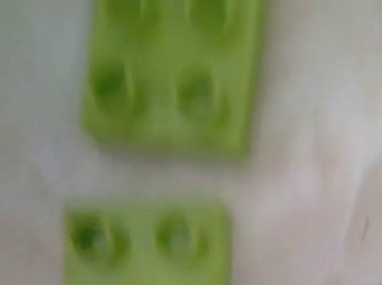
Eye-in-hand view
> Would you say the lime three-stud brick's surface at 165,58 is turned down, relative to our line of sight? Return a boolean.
False
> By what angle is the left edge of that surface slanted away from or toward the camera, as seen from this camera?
16° away from the camera
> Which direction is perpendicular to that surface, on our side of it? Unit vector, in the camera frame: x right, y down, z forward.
(-0.24, -0.23, -0.95)
